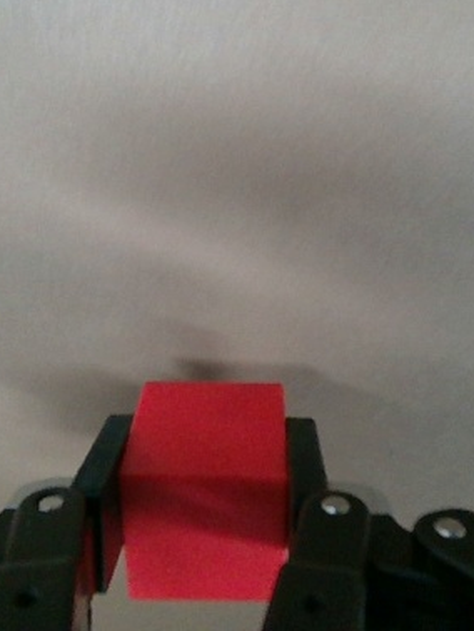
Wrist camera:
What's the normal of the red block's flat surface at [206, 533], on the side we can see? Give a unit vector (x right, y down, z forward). x=-0.04, y=0.36, z=-0.93
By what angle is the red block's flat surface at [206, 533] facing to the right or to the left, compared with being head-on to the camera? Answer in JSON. {"direction": "left", "degrees": 6}
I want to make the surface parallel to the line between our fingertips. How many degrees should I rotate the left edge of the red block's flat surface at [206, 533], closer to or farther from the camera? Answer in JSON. {"turn": "closer", "degrees": 1}
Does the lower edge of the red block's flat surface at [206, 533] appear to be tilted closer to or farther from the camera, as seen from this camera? farther
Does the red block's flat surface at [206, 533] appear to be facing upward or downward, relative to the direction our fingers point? down
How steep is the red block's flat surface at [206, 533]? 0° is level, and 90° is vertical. 2°
